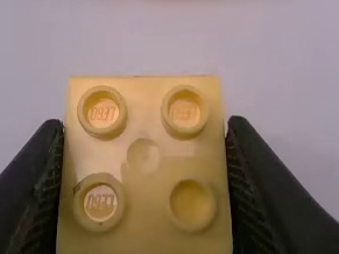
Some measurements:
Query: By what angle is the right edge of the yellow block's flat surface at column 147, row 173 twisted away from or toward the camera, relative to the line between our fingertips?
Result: 0°
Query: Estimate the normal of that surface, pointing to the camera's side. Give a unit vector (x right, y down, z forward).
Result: (0.03, -0.17, -0.98)
